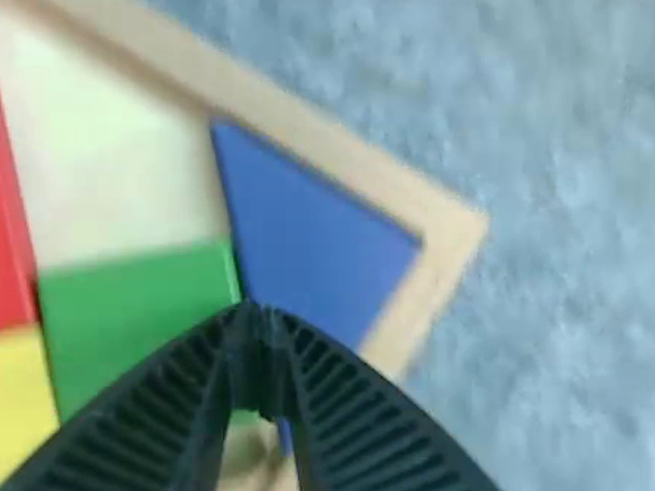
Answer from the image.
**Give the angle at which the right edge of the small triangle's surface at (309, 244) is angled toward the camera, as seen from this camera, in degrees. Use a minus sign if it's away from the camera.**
-7

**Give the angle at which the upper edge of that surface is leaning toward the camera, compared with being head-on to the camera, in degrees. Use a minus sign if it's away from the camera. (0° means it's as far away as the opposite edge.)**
0

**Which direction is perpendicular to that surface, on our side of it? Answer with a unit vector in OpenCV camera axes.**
(0.14, 0.00, -0.99)

